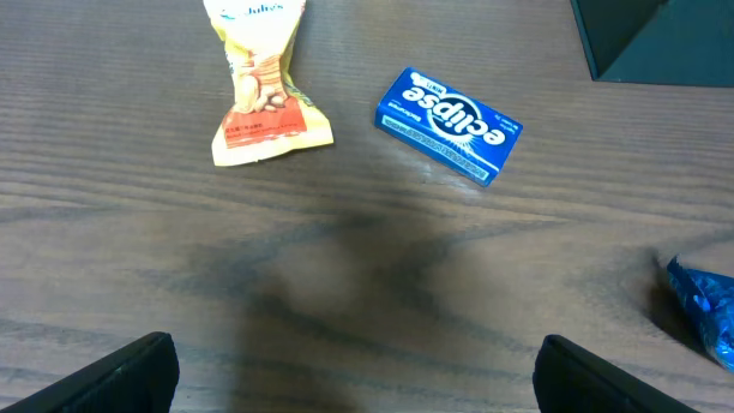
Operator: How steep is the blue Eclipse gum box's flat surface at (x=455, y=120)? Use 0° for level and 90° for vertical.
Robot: 2°
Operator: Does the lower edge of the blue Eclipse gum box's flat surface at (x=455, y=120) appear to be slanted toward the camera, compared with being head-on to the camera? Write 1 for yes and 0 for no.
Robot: 1
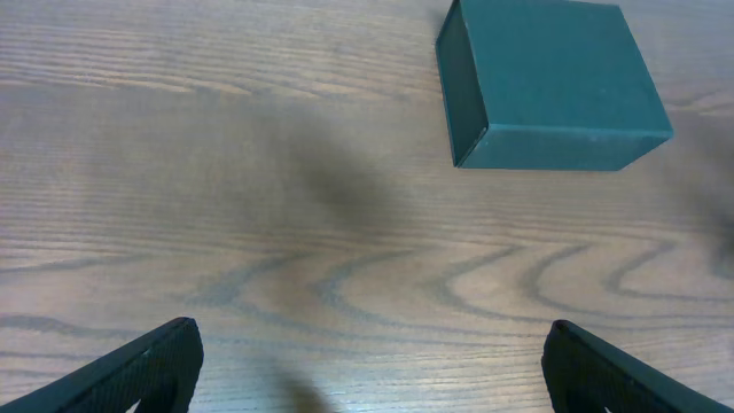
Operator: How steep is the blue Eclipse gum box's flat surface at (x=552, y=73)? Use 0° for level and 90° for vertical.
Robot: 1°
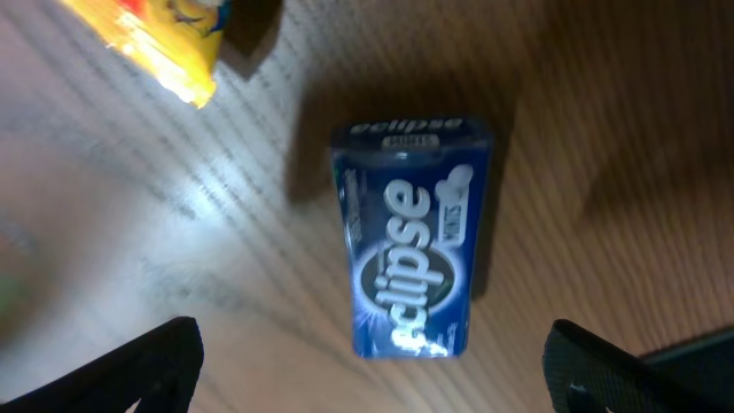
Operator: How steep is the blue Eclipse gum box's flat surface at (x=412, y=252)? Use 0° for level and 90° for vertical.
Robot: 1°
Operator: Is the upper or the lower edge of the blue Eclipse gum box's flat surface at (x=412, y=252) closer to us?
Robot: upper
